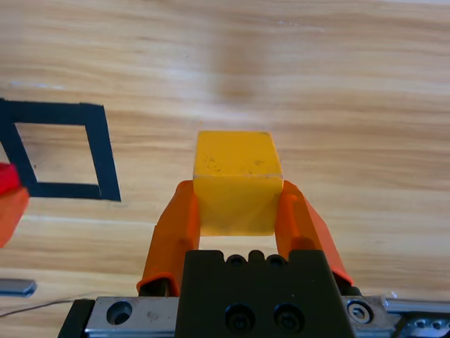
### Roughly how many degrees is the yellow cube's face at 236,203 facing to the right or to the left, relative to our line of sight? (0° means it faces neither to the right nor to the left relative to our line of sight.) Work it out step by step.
Normal (right, down, forward): [0.02, 0.55, -0.84]
Result: right by 4 degrees

